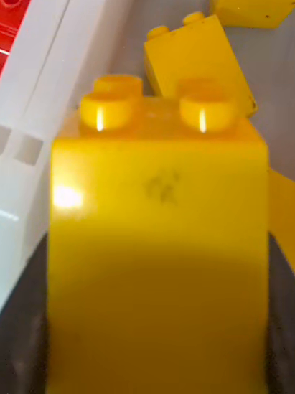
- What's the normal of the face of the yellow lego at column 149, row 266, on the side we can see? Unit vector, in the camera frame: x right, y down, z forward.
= (-0.01, 0.33, -0.94)
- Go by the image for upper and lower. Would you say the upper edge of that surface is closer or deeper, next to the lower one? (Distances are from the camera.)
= Closer.
